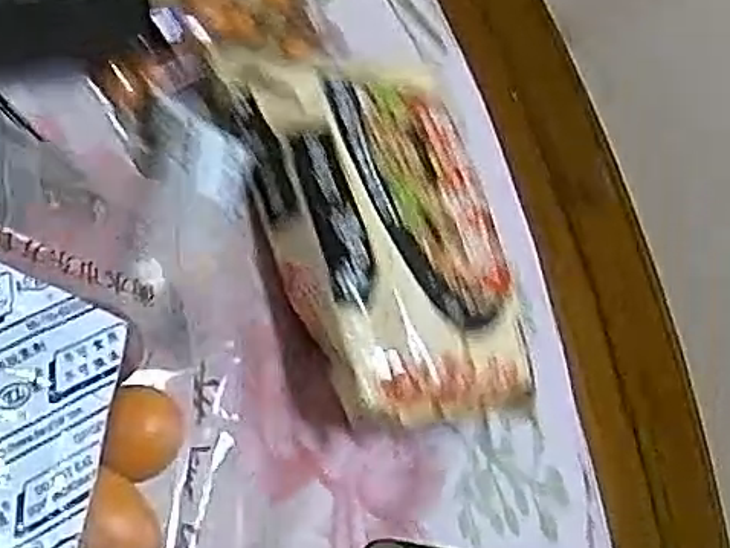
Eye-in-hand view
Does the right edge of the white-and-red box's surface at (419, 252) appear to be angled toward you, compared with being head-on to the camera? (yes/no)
No.
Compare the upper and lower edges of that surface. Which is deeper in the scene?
The upper edge.
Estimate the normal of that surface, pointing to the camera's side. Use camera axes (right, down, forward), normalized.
x=0.73, y=-0.33, z=-0.59
